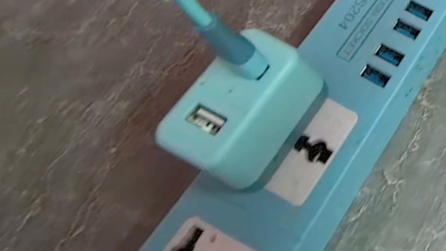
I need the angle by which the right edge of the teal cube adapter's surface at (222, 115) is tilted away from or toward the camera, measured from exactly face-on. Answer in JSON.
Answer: {"direction": "toward", "degrees": 22}
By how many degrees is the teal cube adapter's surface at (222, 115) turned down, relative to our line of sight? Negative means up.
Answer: -13
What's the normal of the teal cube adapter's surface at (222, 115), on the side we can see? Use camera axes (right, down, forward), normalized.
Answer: (-0.36, -0.20, -0.91)
